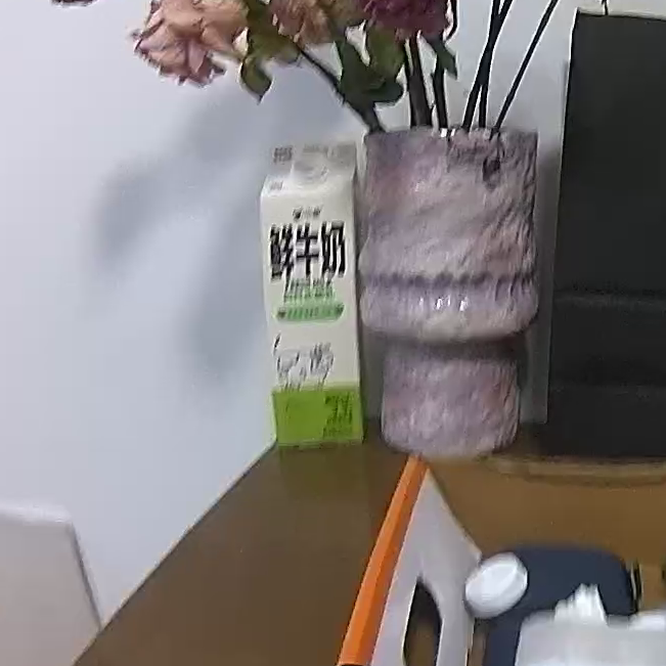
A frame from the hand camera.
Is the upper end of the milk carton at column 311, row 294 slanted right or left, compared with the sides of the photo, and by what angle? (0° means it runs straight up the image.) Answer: 4° left
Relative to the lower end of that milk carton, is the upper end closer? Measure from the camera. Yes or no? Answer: yes
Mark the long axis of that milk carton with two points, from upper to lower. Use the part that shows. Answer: column 305, row 145 and column 326, row 444
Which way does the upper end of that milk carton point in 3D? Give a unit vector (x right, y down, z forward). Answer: x=-0.09, y=-0.97, z=-0.20
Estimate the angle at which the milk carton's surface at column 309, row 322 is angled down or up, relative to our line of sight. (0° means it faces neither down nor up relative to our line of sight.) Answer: 12° down
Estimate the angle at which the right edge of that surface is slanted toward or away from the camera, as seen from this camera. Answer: 8° toward
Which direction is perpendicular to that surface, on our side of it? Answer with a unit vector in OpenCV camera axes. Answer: x=-0.11, y=0.22, z=-0.97
